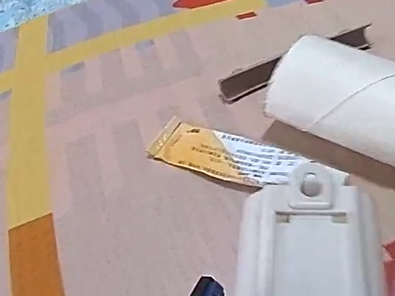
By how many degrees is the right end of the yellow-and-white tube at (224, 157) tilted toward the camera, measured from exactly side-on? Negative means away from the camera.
32

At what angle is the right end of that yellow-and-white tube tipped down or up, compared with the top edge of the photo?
Down by 16 degrees.

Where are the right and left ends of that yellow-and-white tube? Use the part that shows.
(299, 177) and (151, 136)

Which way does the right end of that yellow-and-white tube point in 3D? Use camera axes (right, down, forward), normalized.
x=0.79, y=0.22, z=-0.57

